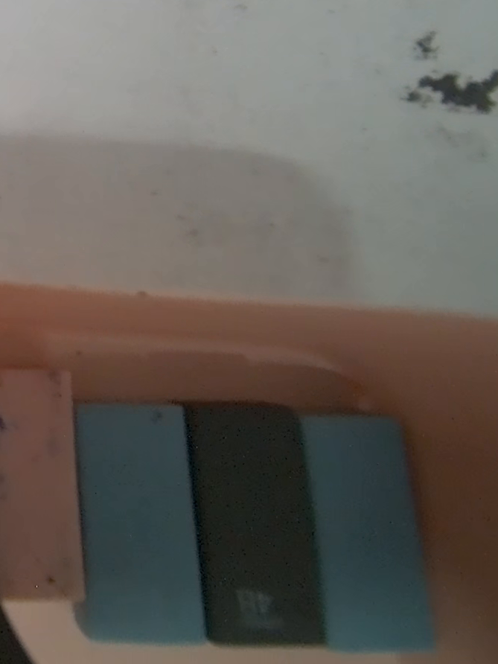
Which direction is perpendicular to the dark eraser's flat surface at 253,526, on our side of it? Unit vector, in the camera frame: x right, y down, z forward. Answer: (0.61, -0.02, -0.79)
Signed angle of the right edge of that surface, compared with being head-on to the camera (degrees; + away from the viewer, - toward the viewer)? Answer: 37
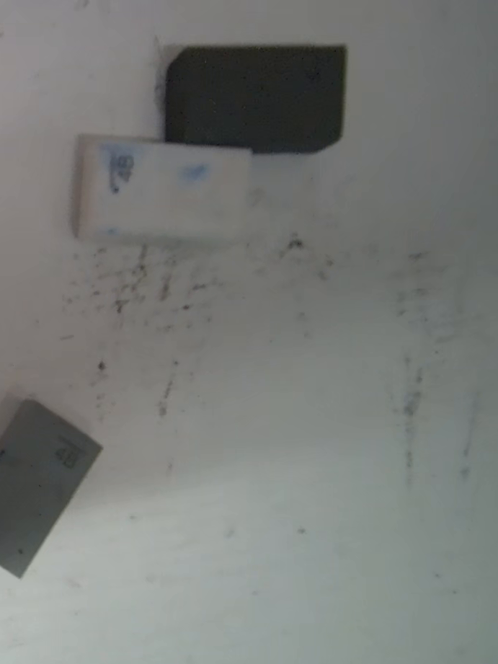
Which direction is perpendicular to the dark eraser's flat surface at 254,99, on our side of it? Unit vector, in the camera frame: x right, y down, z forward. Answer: (0.60, -0.08, -0.79)
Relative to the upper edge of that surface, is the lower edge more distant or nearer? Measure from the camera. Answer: Nearer
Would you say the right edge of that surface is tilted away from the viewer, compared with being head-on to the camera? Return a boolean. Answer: True
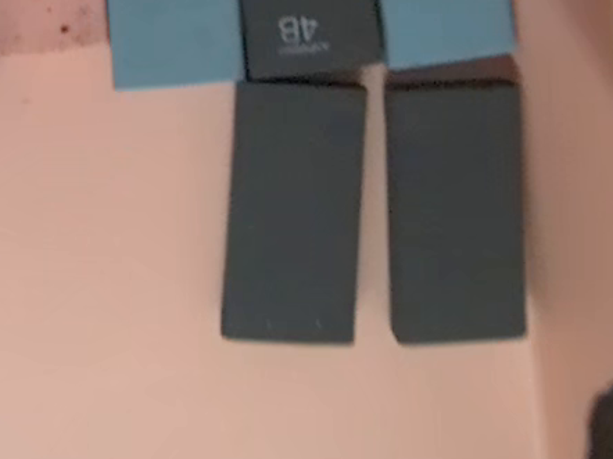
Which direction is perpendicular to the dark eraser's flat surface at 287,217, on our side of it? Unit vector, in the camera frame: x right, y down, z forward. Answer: (0.10, 0.29, -0.95)
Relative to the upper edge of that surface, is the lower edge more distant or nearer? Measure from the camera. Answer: More distant
